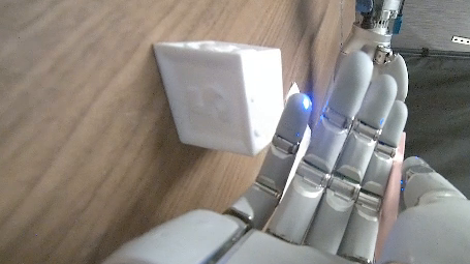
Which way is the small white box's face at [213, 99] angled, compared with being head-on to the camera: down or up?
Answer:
down
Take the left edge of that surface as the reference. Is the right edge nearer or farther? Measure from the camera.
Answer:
nearer
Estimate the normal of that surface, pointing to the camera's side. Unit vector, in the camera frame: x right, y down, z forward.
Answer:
(-0.48, 0.40, -0.78)
